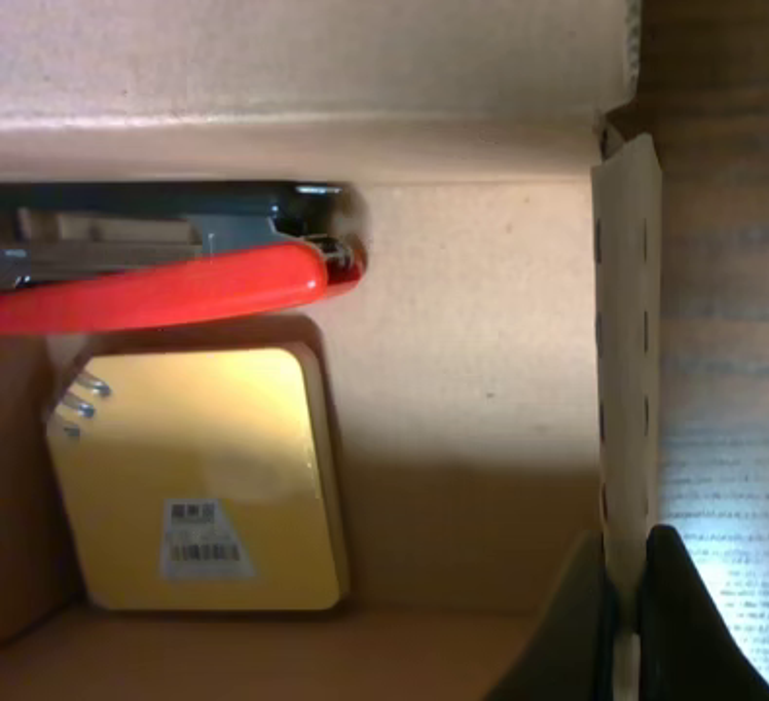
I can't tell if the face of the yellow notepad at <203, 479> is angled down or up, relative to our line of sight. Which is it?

down

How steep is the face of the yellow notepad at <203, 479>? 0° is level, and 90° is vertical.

4°

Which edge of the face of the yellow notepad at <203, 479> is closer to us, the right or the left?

right

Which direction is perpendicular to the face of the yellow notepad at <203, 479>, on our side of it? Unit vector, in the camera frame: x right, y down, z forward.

x=-0.39, y=0.21, z=-0.90

